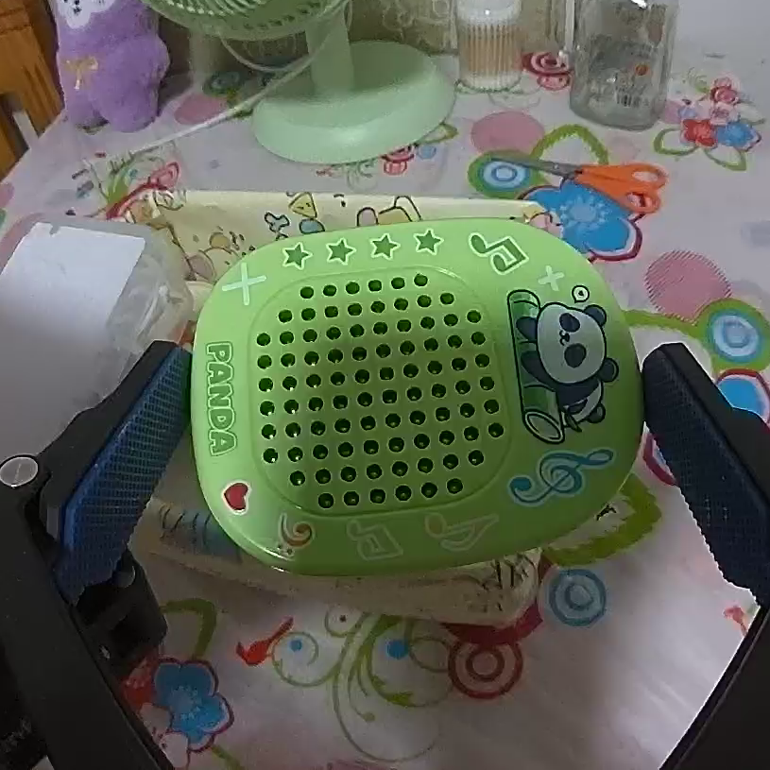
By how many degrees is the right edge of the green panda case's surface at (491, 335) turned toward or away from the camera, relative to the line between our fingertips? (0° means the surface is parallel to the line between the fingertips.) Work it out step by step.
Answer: Normal (right, down, forward): x=-0.01, y=-0.27, z=-0.96
Line between the fingertips: x=1.00, y=0.01, z=-0.05
Result: away from the camera by 2 degrees
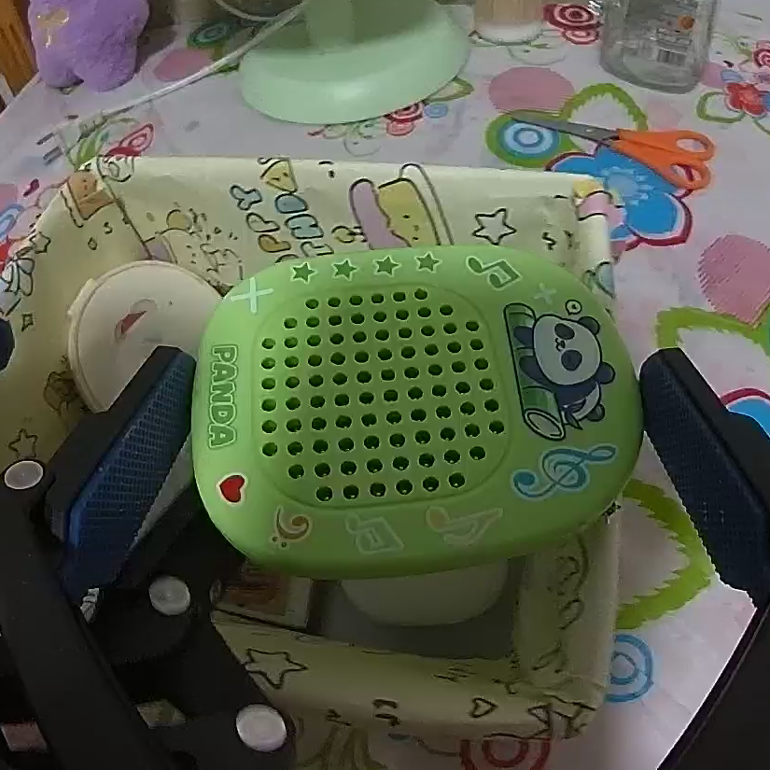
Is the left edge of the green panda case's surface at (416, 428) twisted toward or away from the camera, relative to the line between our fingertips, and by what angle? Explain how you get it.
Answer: Normal (right, down, forward): x=-0.01, y=-0.38, z=-0.92
Line between the fingertips: x=1.00, y=0.01, z=-0.06
Result: toward the camera by 2 degrees
